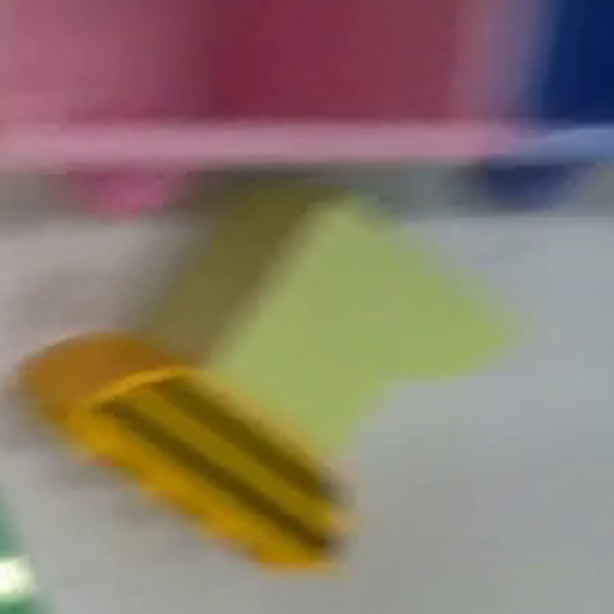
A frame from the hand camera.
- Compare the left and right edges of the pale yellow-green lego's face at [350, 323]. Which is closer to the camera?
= left
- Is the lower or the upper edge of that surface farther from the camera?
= lower
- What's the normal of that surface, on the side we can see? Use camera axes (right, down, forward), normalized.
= (0.53, 0.18, -0.83)
